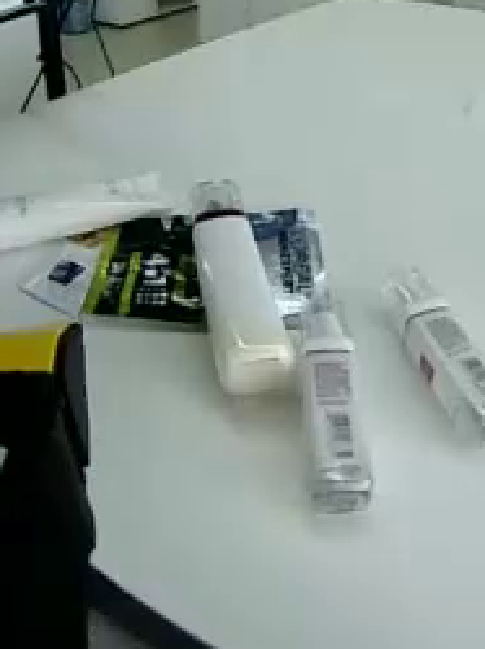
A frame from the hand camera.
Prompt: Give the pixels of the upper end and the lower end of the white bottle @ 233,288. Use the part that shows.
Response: 210,181 and 261,392

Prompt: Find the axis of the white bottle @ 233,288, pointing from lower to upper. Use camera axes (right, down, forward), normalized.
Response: x=-0.17, y=-0.73, z=0.67

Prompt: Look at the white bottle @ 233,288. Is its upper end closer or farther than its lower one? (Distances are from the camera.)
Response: Farther.

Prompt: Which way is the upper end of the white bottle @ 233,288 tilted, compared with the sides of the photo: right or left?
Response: Left.

